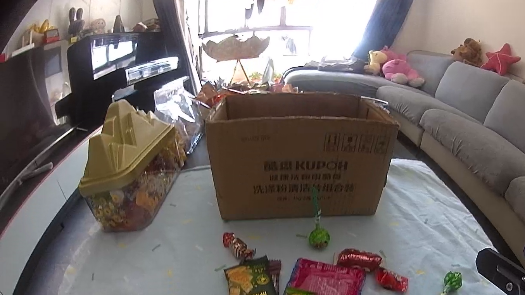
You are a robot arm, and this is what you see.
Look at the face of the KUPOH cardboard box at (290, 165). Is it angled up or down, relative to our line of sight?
down

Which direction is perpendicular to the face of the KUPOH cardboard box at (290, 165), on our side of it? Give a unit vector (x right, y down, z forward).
(-0.04, 0.43, -0.90)

